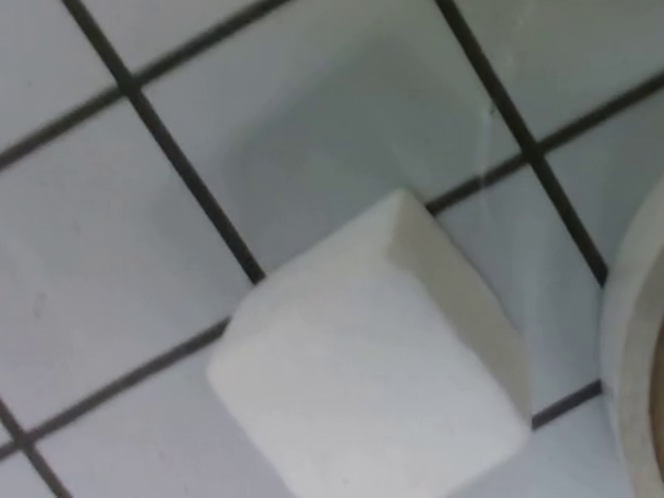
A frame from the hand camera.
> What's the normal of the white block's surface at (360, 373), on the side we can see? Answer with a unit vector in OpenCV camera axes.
x=-0.13, y=0.30, z=-0.95
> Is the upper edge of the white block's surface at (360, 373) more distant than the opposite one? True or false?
False.
